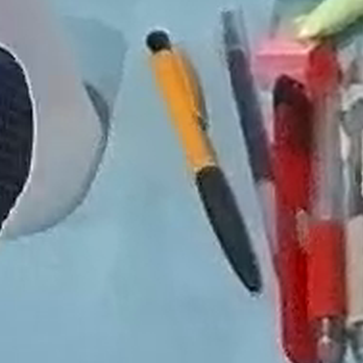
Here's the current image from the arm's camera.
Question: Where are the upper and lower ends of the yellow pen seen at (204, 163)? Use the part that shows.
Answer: (157, 30) and (256, 294)

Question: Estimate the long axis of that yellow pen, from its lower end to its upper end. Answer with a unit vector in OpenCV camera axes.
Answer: x=-0.23, y=-0.71, z=0.66

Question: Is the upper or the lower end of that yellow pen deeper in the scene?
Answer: Upper

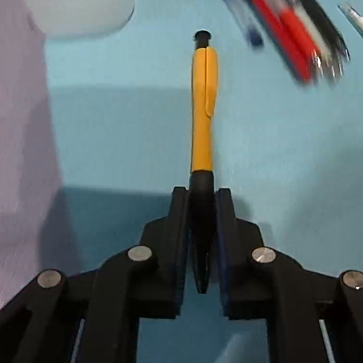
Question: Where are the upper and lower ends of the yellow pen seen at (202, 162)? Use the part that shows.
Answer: (204, 30) and (201, 292)

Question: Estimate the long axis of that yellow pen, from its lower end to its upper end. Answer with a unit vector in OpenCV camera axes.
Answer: x=0.03, y=-0.97, z=0.26

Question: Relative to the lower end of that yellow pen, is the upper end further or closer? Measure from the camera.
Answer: Further

